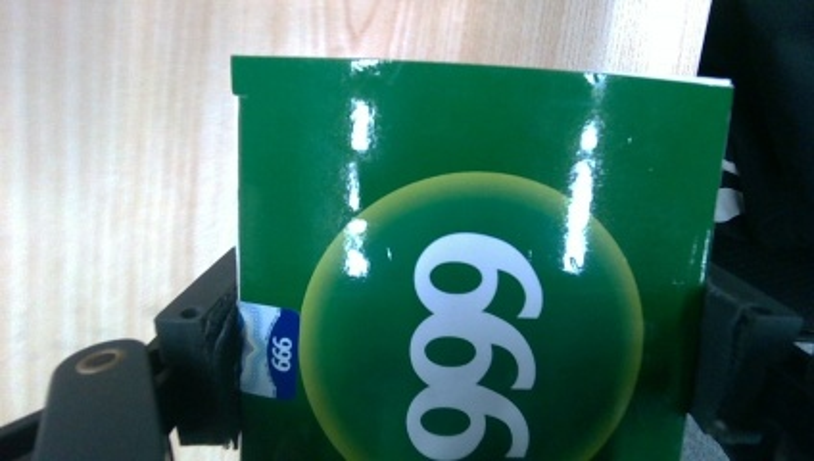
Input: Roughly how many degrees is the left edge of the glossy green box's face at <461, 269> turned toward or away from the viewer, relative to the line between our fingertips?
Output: 1 degree away
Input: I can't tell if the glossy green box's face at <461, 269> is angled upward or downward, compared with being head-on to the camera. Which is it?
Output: down
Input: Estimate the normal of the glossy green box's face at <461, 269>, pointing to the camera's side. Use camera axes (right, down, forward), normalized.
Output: (-0.02, 0.13, -0.99)
